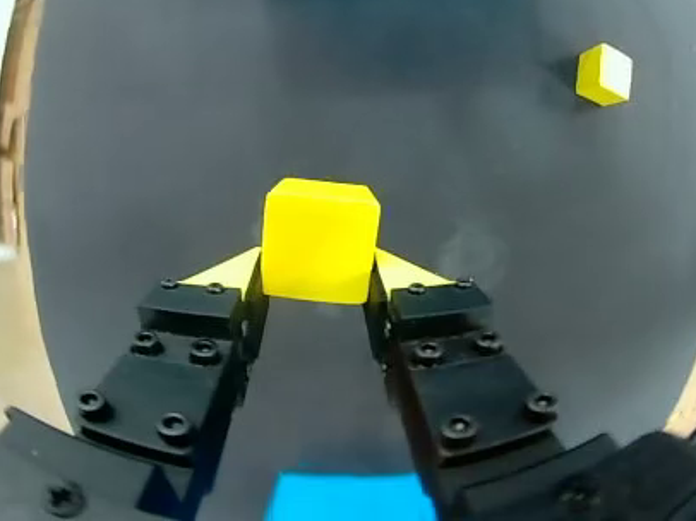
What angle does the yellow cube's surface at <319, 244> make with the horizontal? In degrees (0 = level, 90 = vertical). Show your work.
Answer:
Normal (right, down, forward): [0.01, 0.41, -0.91]
Up: [-0.01, 0.27, -0.96]
Result: 8°.
